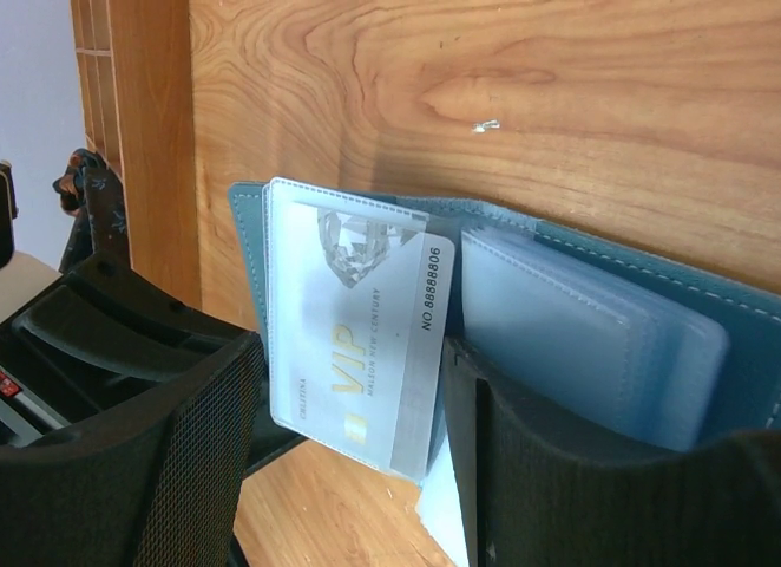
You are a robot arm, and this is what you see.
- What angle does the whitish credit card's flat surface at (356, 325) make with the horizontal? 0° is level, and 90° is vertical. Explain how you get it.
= Normal (right, down, forward): x=-0.45, y=0.33, z=-0.83
Up: x=-0.82, y=0.14, z=-0.56
Result: 29°
